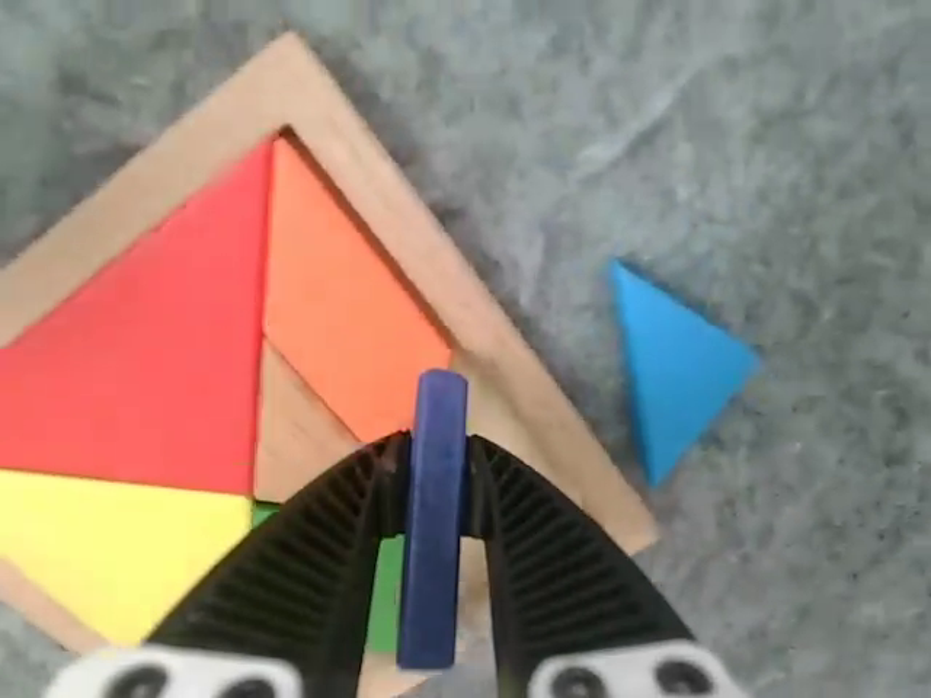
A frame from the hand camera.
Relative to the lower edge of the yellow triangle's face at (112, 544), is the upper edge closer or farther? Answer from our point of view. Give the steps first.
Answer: Normal (right, down, forward): [0.04, 0.30, -0.95]
Result: Closer.
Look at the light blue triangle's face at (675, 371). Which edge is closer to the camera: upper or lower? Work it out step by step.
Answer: Normal (right, down, forward): [-0.01, 0.29, -0.96]
Result: The upper edge.
